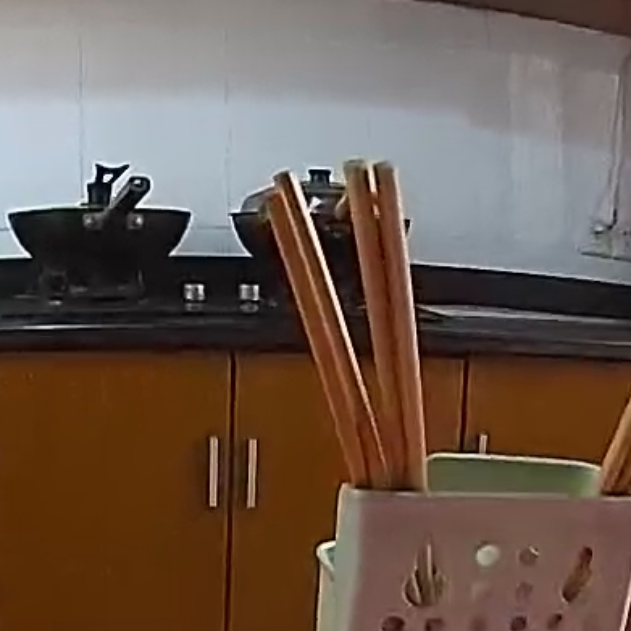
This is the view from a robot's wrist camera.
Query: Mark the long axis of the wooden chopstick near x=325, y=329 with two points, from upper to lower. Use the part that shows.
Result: x=275, y=173 and x=371, y=487
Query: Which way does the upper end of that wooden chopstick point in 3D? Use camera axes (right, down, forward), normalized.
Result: [-0.28, -0.95, -0.13]
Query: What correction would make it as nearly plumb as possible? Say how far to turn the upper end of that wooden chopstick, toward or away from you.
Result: turn it away from me by 6°
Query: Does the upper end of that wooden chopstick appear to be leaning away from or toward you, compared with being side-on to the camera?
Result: toward me
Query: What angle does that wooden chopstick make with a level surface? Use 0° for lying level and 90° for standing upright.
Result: 70°
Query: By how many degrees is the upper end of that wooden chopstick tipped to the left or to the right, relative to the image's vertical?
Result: to the left by 17°
